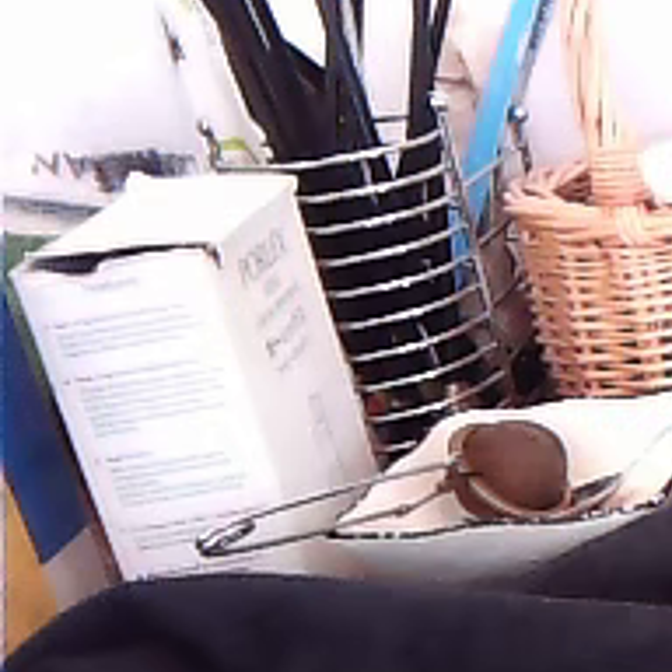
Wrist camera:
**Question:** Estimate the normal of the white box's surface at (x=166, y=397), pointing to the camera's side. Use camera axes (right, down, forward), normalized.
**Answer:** (-0.30, 0.34, -0.89)

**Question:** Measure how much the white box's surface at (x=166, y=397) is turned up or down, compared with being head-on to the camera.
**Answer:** 23 deg down

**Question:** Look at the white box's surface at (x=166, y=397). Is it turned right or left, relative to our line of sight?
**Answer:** Left

